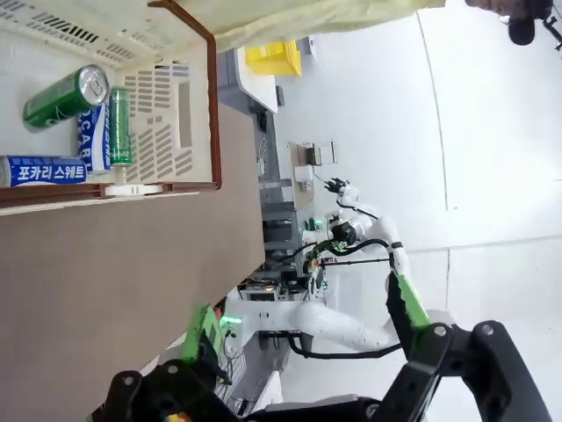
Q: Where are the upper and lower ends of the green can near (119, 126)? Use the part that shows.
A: (119, 87) and (121, 165)
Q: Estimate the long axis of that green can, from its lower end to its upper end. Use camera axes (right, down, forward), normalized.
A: [-0.09, -0.99, -0.06]
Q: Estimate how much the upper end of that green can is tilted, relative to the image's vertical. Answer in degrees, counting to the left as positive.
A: 1
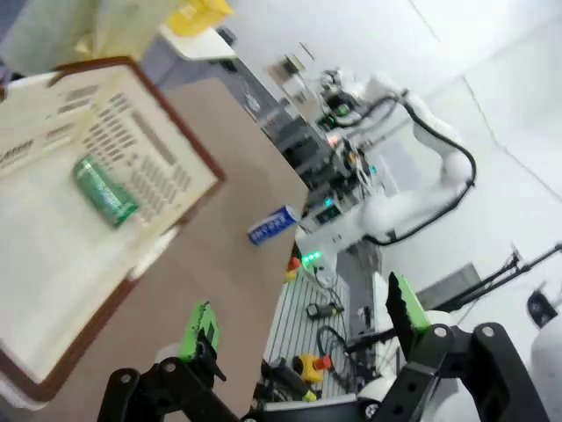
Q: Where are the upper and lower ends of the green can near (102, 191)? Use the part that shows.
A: (76, 163) and (128, 219)
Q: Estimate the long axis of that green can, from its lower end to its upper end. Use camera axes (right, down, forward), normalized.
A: [-0.65, -0.71, -0.28]
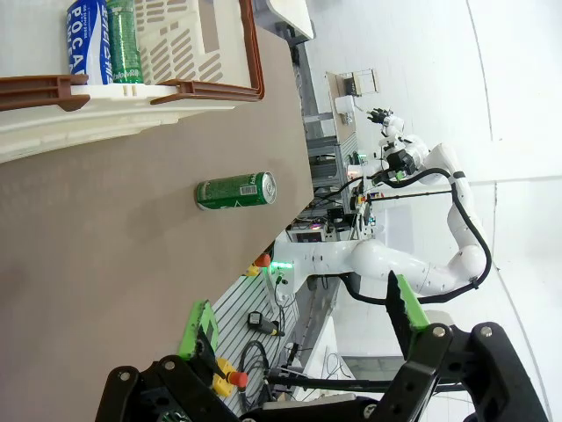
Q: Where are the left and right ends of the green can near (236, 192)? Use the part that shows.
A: (196, 198) and (276, 185)
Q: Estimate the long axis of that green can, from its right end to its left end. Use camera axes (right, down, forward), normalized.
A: [-0.90, 0.11, 0.42]
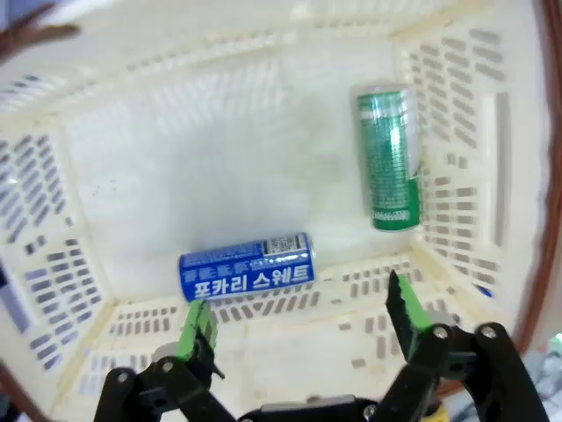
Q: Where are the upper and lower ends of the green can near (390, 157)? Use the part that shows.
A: (382, 85) and (395, 230)
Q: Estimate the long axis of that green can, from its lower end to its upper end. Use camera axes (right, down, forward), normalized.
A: [-0.17, -0.94, -0.31]
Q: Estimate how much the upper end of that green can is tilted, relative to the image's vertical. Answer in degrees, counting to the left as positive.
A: 5
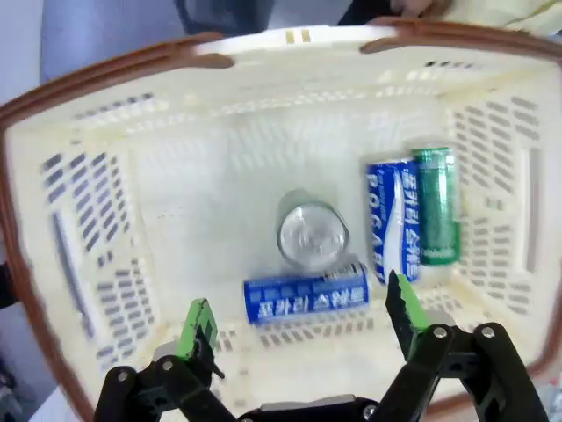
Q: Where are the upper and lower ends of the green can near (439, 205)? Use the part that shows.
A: (435, 145) and (439, 265)
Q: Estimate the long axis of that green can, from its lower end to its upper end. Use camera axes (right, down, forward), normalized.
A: [-0.13, -0.98, -0.18]
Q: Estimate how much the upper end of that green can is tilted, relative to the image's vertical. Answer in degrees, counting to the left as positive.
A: 2
